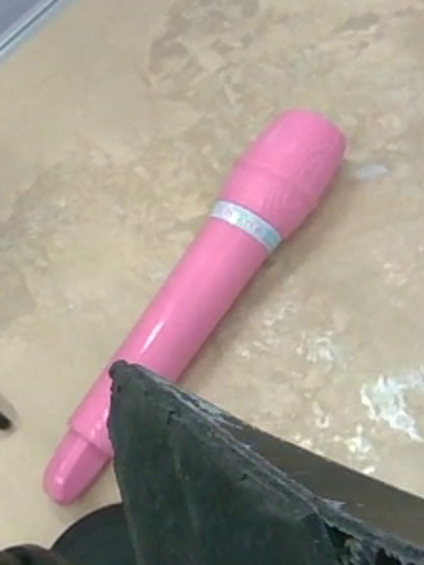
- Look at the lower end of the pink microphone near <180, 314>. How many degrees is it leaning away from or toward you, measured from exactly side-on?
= Toward by 7°
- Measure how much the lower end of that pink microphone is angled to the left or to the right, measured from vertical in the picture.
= Left by 38°
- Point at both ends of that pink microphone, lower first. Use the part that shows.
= <43, 490> and <328, 121>
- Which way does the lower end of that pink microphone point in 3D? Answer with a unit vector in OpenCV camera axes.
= (-0.58, 0.80, -0.17)
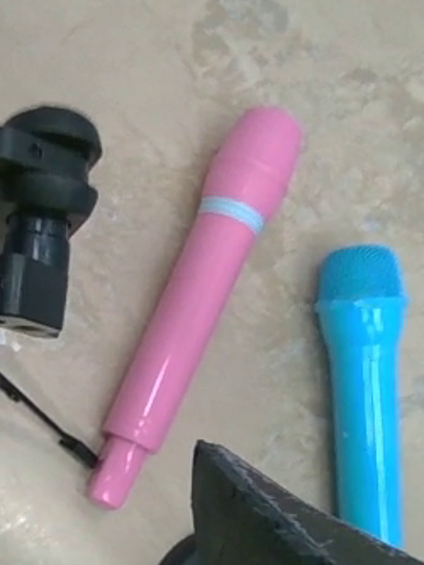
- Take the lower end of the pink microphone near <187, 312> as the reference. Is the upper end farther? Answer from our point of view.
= Yep
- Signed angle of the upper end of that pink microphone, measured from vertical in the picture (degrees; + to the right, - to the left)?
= 24
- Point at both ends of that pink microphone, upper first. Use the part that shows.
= <278, 108> and <101, 505>
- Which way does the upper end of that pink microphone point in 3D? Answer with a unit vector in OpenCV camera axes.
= (0.38, -0.88, 0.27)
